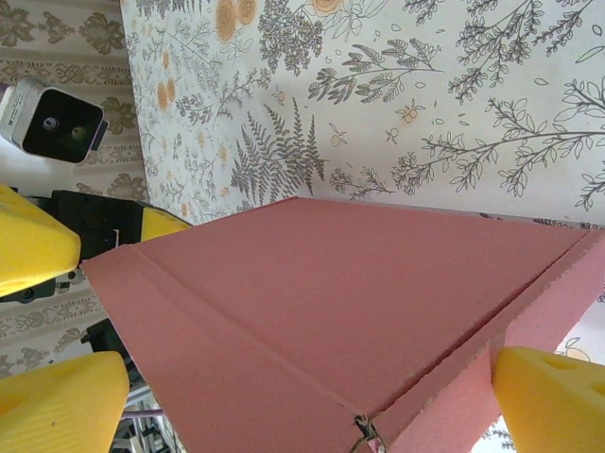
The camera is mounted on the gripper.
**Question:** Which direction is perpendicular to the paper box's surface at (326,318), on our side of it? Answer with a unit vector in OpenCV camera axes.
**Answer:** x=-0.14, y=-0.95, z=-0.30

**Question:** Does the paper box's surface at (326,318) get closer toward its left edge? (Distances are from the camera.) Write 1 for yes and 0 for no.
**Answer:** 0

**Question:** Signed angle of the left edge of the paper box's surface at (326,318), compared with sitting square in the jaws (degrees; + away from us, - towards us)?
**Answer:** 7

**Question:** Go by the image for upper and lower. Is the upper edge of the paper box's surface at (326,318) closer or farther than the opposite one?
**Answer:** Farther.

